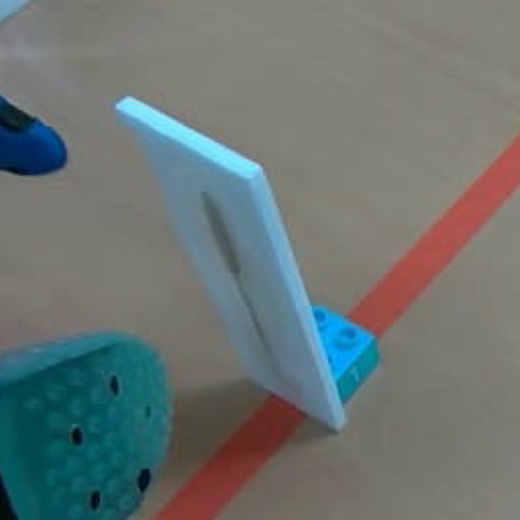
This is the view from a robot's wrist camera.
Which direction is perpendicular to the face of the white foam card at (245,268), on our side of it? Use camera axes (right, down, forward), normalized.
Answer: x=-0.67, y=0.65, z=-0.37
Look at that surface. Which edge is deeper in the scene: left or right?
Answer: The left edge
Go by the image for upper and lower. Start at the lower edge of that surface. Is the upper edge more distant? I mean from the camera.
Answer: Nope
